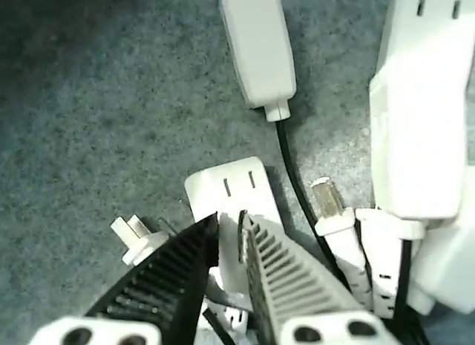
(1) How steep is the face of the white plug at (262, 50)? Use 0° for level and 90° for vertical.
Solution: 8°
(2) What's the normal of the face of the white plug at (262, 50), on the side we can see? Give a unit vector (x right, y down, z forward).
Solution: [-0.07, 0.18, -0.98]
